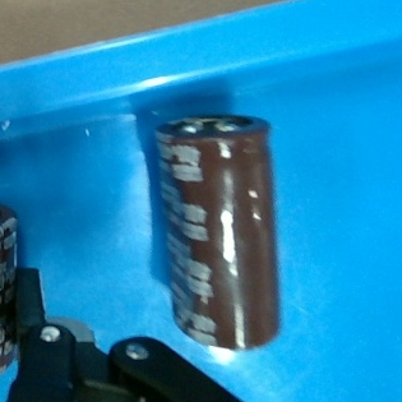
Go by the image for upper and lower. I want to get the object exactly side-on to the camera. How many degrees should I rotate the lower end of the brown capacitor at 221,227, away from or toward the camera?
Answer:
Turn it toward the camera by 24°.
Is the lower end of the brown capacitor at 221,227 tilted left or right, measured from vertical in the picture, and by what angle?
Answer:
Right by 4°.
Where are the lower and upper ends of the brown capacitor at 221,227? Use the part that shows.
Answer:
230,348 and 213,115
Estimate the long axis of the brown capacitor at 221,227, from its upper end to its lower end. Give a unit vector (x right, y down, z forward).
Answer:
[0.05, 0.94, 0.35]
